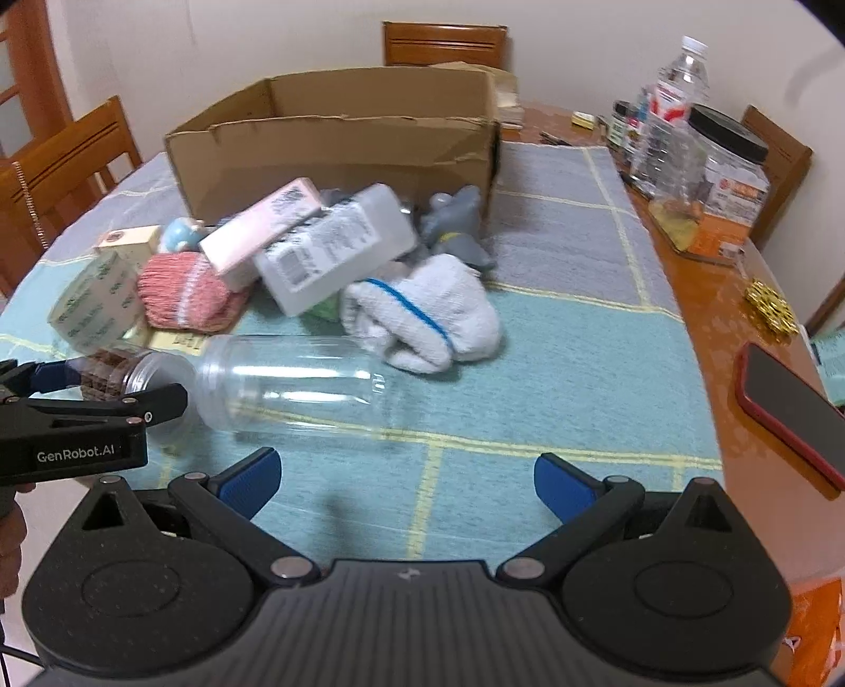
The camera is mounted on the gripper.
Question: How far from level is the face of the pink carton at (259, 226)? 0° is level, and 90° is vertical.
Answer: 32°

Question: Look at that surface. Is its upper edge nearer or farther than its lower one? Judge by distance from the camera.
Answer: Farther

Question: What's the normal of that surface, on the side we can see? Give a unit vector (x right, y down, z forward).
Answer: (0.17, -0.15, -0.97)

